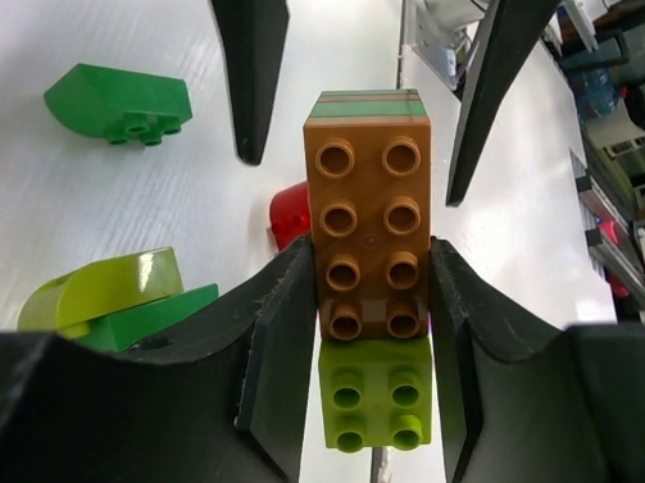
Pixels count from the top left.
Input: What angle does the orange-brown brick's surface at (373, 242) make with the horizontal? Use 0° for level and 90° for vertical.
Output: 64 deg
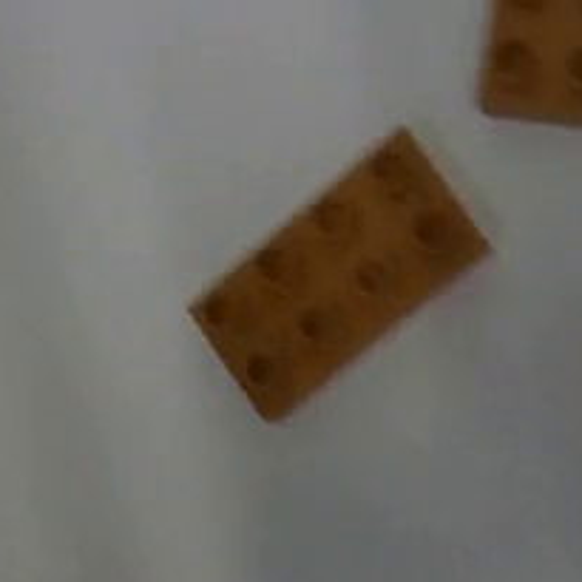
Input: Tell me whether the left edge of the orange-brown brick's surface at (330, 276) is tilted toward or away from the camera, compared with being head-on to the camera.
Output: Away
